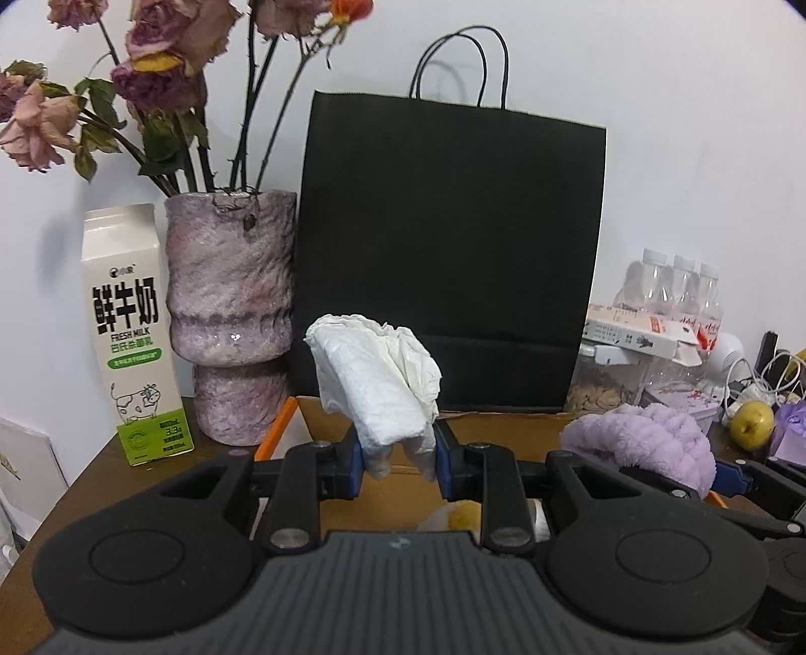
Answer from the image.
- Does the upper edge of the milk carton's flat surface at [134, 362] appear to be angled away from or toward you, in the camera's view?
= Toward
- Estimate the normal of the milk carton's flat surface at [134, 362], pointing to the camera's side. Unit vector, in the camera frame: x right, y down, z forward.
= (0.66, 0.26, -0.71)
